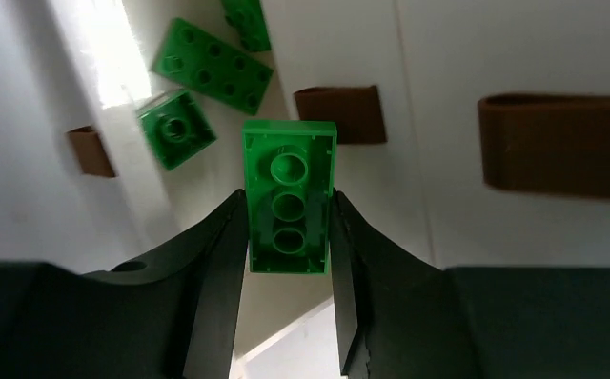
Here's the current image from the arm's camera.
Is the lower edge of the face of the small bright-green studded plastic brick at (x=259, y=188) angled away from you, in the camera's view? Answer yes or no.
yes
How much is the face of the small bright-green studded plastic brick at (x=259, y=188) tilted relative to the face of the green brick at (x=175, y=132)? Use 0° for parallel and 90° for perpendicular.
39°
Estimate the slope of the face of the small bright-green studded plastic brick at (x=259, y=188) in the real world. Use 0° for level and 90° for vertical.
33°
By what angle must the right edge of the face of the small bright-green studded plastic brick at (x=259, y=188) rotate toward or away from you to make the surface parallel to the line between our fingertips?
turn it 1° toward me
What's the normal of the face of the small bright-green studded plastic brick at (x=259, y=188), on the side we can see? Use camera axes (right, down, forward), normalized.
[0.01, 0.46, -0.89]
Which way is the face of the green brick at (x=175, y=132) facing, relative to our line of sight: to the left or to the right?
right
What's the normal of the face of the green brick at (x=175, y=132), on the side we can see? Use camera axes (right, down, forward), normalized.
[0.58, 0.11, -0.81]
